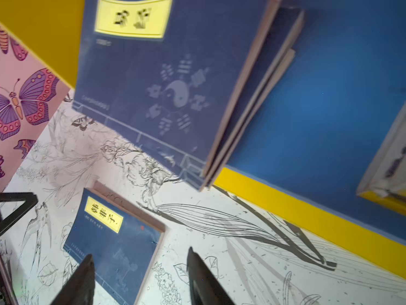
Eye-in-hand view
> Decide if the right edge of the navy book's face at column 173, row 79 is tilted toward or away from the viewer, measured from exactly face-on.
toward
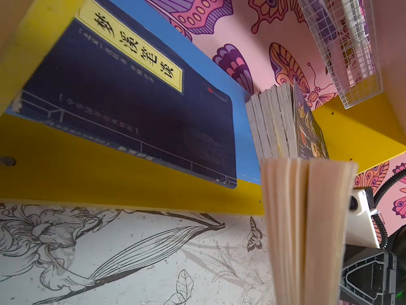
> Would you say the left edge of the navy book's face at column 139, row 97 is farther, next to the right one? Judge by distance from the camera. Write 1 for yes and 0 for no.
0
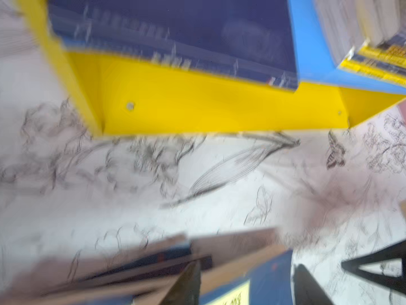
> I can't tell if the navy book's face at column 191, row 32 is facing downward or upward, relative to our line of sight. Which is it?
up
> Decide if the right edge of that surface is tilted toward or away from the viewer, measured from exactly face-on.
away
